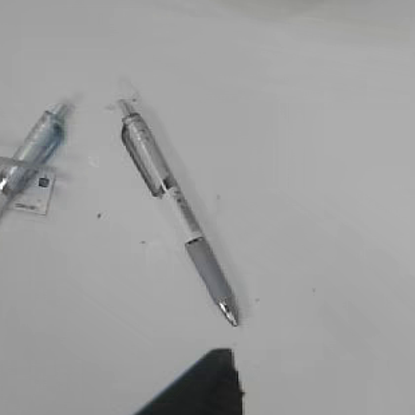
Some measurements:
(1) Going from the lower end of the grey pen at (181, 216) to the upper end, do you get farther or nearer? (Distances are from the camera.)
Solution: farther
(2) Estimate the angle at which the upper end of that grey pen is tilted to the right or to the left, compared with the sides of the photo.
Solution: to the left by 29°
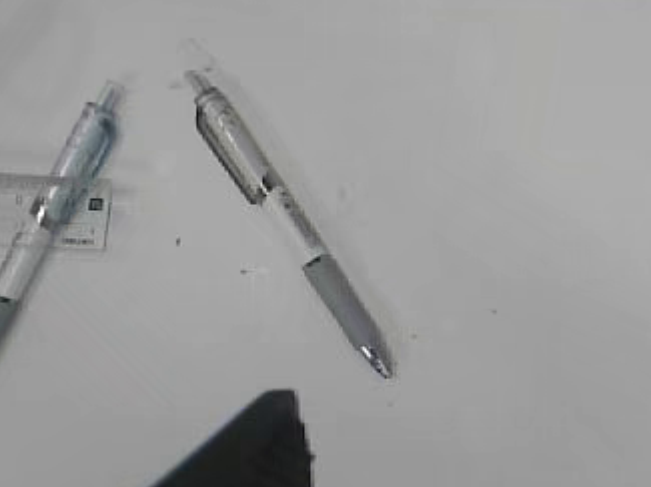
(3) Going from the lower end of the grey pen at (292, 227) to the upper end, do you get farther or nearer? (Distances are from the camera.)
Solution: farther
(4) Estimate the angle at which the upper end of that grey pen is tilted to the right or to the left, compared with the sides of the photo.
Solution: to the left by 35°
